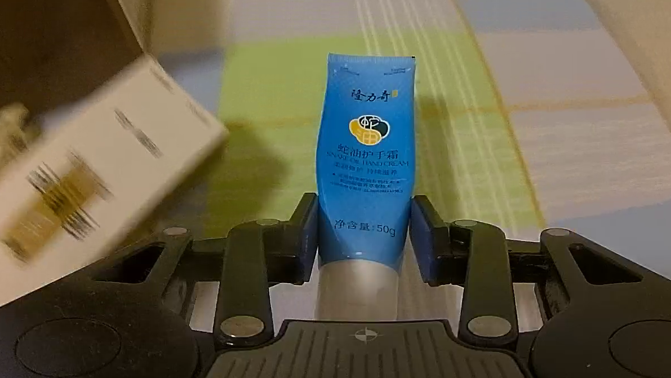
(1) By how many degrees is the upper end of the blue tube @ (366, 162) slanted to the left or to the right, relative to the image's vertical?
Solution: 2° to the right
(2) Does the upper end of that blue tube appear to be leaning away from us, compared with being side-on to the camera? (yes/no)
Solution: Yes
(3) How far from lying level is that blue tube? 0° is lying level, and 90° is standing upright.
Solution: 2°
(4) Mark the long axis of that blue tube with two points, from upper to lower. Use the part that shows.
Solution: (370, 55) and (362, 268)
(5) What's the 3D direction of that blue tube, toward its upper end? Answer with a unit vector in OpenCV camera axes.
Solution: [0.07, -0.88, 0.48]
